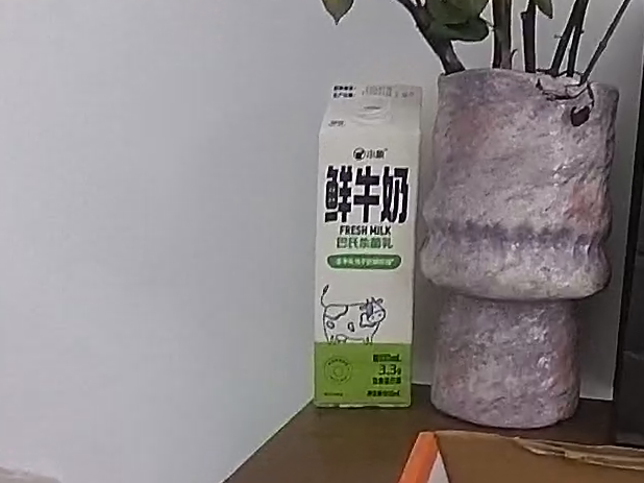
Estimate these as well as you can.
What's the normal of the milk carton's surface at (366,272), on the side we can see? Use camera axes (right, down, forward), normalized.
x=-0.11, y=0.10, z=-0.99
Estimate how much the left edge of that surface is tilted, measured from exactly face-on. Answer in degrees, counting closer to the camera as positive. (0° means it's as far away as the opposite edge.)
-3
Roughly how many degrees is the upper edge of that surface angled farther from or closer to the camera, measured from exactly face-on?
8° closer
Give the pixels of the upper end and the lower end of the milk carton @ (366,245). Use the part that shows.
(378,84) and (360,406)
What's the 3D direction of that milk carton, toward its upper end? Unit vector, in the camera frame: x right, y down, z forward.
x=0.03, y=-0.99, z=-0.10
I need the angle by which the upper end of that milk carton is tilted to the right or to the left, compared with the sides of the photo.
3° right
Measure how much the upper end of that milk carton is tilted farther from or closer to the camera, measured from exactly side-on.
6° closer
